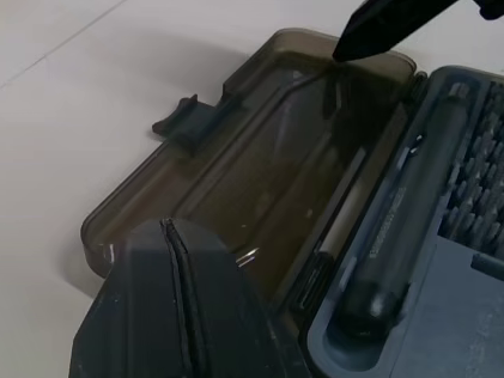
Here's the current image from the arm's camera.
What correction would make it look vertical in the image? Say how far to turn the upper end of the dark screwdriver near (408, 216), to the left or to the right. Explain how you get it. Ends: upper (464, 84); lower (355, 338)
Result: Turn it 23 deg left
